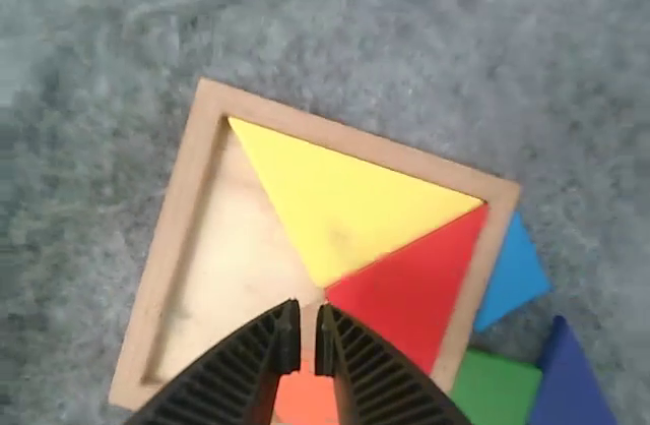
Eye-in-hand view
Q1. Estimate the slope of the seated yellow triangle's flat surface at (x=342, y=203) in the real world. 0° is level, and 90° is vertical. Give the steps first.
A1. Normal (right, down, forward): (0.06, 0.00, -1.00)
Up: (0.07, 0.03, -1.00)
Result: 1 degree.

